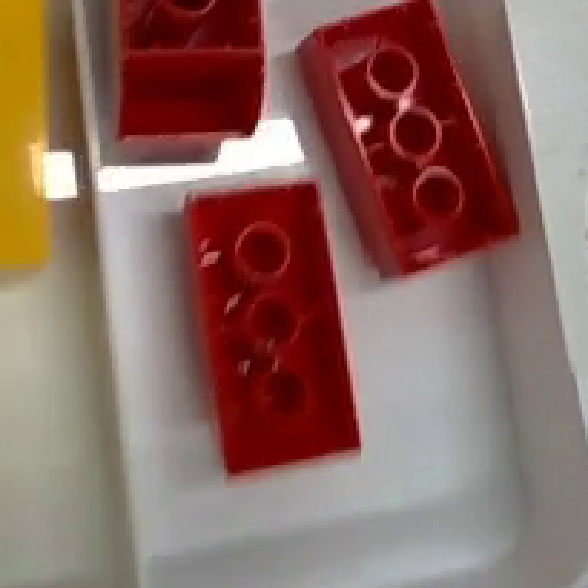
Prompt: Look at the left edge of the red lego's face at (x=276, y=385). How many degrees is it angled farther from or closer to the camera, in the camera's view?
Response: Closer to the camera by 9 degrees

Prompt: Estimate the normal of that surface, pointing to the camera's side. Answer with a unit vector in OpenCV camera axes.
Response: x=0.16, y=-0.03, z=-0.99

